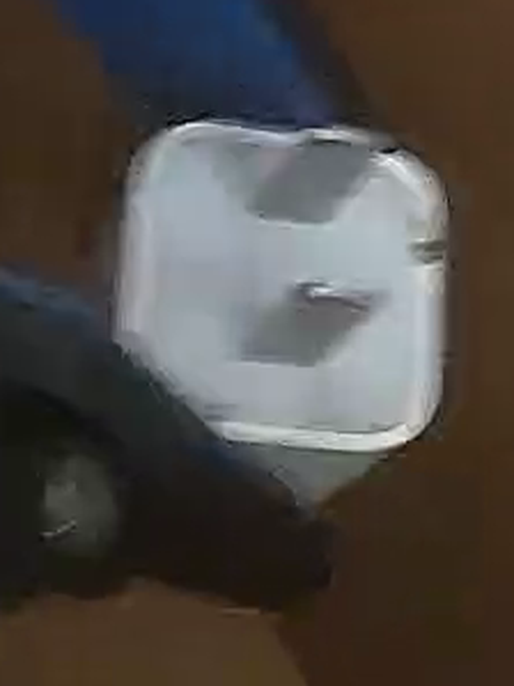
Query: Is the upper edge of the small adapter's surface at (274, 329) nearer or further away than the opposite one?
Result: Further away
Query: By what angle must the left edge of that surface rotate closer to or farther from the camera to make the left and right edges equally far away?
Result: Turn it 9° farther from the camera
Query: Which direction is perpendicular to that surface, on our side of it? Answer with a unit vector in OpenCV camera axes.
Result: (0.15, -0.21, -0.97)
